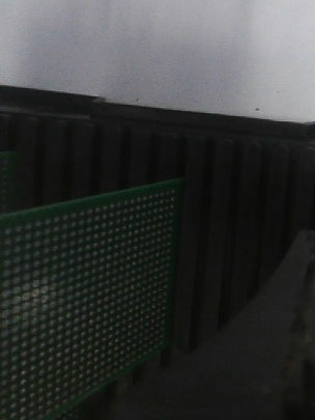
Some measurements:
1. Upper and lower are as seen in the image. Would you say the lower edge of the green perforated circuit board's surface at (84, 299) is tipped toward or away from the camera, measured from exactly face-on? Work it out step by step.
Normal (right, down, forward): x=0.74, y=0.18, z=-0.65
Result: away
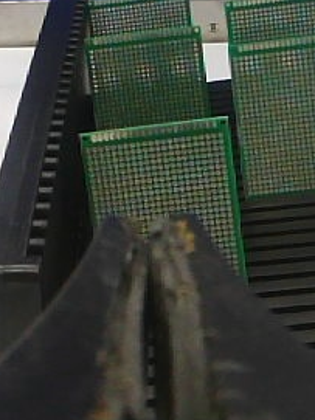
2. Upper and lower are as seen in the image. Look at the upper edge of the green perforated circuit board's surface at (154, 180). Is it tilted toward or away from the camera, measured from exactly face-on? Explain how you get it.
Normal (right, down, forward): x=0.01, y=0.39, z=-0.92
Result: toward
